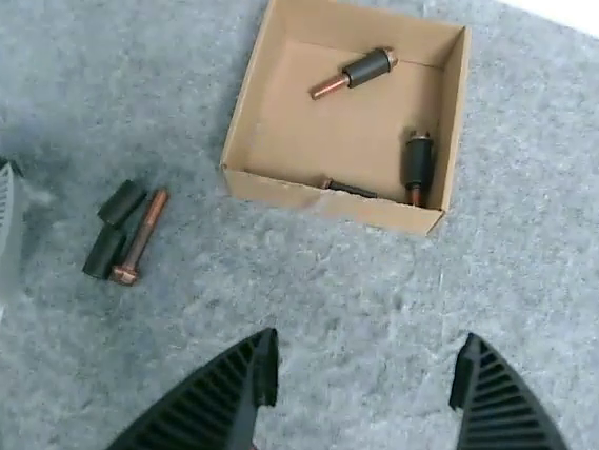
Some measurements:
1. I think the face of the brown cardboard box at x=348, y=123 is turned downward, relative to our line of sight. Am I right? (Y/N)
N
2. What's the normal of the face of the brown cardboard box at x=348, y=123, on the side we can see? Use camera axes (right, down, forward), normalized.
[-0.01, -0.33, -0.94]
